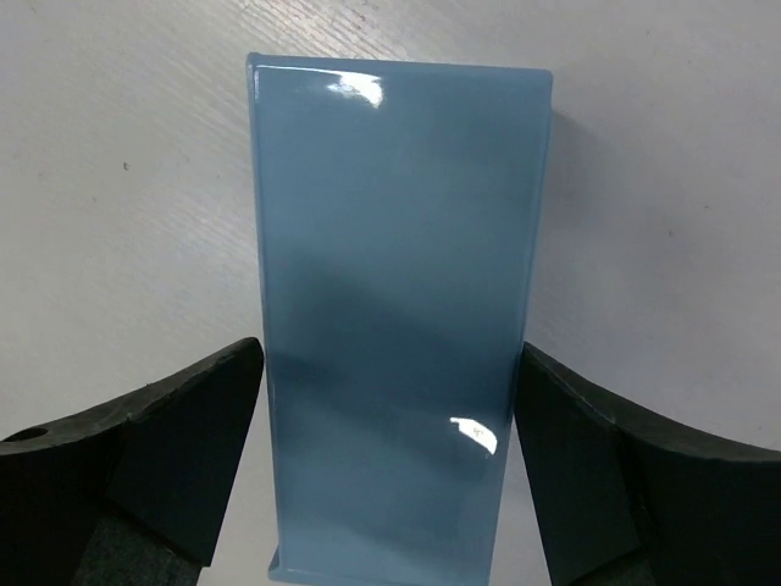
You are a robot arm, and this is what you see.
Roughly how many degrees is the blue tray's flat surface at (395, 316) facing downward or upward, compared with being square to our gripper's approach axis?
32 degrees upward
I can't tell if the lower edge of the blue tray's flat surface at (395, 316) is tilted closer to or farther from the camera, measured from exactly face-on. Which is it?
Farther from the camera
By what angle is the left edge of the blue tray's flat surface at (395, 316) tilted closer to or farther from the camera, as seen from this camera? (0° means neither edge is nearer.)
5 degrees farther from the camera
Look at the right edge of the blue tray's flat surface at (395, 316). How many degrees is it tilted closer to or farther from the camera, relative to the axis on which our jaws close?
4 degrees closer to the camera
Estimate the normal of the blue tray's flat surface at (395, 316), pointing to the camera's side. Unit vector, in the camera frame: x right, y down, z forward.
[-0.10, 0.32, -0.94]
